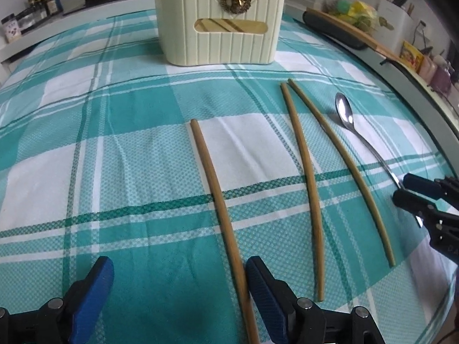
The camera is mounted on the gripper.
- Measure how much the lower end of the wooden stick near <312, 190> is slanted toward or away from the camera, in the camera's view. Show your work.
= Ends: lower <319, 301>; upper <281, 83>
Axis, upper to lower (right, down, forward): (-0.04, 0.79, -0.62)
Result: Toward by 42 deg
